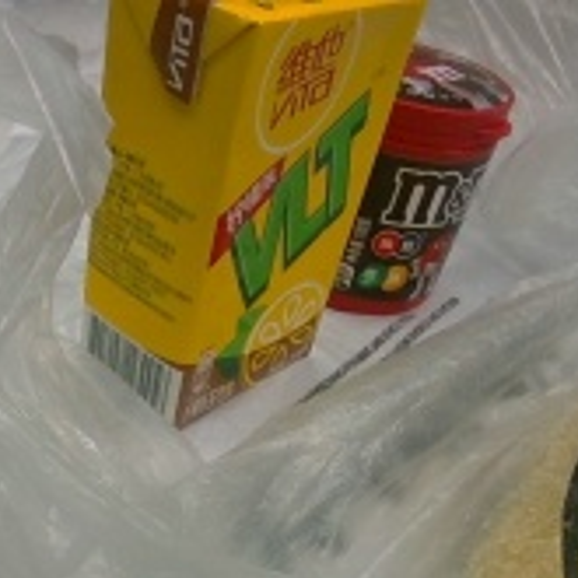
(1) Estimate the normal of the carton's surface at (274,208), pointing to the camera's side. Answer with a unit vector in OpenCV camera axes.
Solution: x=0.76, y=0.47, z=-0.45
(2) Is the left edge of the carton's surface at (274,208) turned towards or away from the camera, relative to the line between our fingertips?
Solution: towards the camera
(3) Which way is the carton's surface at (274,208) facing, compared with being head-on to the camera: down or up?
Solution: down
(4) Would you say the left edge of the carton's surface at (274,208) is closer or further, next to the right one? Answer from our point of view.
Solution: closer
